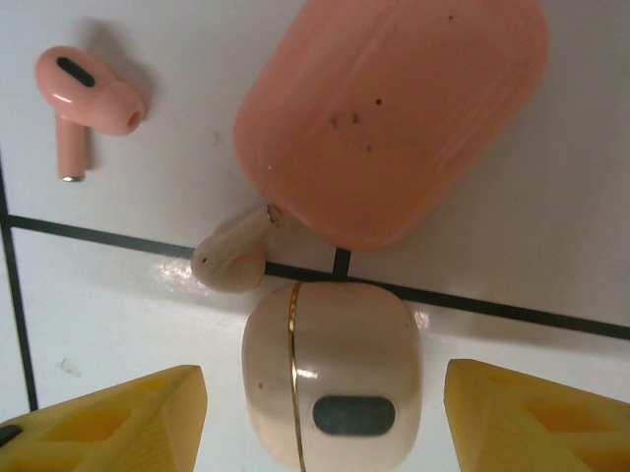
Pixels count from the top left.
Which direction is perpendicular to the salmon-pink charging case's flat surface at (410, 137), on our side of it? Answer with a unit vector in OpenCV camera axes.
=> x=-0.10, y=0.37, z=-0.92
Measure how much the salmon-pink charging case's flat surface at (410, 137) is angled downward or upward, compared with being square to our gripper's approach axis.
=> Upward by 4 deg.
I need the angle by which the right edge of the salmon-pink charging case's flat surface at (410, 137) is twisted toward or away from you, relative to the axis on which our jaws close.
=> Toward me by 6 deg.
